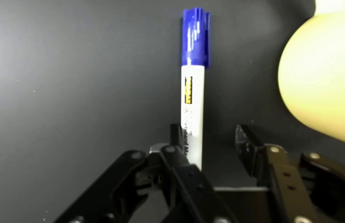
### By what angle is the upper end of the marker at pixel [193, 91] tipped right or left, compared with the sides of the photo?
right by 2 degrees

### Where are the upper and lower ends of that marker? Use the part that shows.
[196, 7] and [190, 168]

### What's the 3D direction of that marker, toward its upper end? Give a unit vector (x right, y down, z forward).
x=0.03, y=-0.99, z=-0.12

